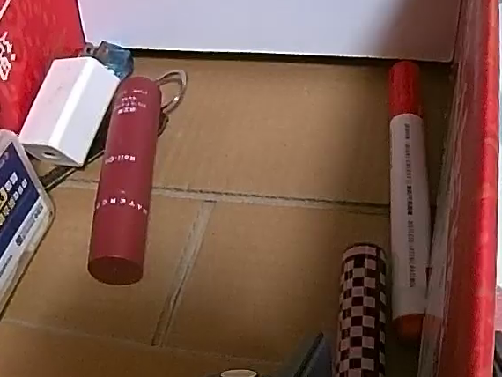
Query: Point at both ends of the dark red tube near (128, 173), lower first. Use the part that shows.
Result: (110, 285) and (151, 63)
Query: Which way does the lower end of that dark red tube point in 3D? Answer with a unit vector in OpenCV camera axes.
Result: (-0.02, 0.77, -0.64)
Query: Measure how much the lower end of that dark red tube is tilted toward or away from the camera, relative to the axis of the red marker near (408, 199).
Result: Away by 1°.
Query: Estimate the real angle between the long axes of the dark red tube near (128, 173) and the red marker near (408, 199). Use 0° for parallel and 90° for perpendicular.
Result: 7°.
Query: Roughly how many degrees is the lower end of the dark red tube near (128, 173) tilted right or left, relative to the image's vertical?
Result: Left by 10°.
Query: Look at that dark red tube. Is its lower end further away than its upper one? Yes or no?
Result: No.
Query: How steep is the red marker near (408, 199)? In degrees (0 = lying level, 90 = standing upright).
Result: 1°.
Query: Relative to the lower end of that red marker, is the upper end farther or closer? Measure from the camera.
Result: Farther.
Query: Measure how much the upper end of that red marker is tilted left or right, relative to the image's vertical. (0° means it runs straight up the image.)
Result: Left by 2°.
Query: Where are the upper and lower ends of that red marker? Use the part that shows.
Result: (403, 61) and (413, 338)
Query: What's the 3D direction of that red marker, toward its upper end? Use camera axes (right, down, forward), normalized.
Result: (0.14, -0.73, 0.67)
